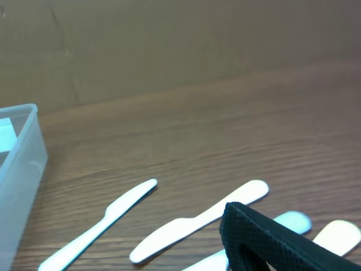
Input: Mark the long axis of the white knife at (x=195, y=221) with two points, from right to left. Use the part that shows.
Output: (x=265, y=183) and (x=129, y=257)
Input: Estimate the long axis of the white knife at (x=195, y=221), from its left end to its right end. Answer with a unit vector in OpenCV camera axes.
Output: (0.80, -0.38, 0.47)
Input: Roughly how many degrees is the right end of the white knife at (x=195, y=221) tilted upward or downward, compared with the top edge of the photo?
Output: 28 deg upward
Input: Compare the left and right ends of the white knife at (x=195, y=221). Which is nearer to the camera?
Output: the left end
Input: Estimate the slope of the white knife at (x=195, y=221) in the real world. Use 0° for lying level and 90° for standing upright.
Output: 0 deg
